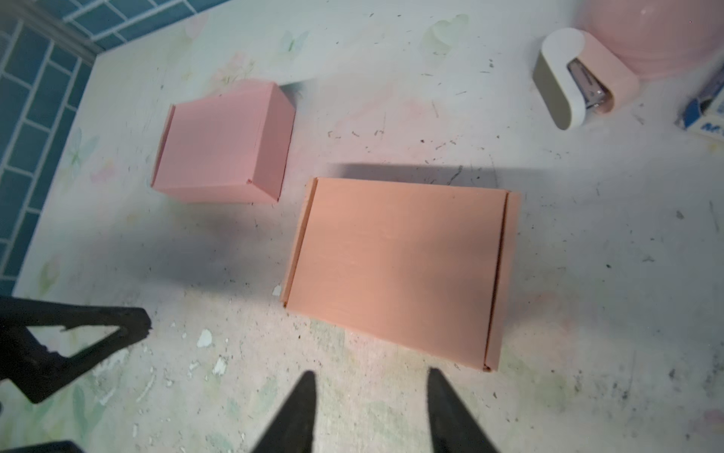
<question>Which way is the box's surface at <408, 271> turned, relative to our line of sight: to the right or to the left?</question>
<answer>Left</answer>
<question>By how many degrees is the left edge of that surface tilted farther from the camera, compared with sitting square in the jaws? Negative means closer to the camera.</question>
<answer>20</answer>
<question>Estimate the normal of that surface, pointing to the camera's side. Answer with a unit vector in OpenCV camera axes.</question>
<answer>x=-0.36, y=-0.27, z=-0.90</answer>
